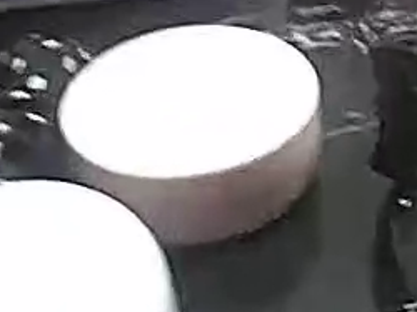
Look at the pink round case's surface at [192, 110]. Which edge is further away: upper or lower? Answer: Upper
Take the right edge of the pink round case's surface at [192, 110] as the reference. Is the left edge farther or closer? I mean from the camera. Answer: Farther
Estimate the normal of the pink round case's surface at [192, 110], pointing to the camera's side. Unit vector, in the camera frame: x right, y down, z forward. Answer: x=-0.11, y=-0.76, z=-0.64
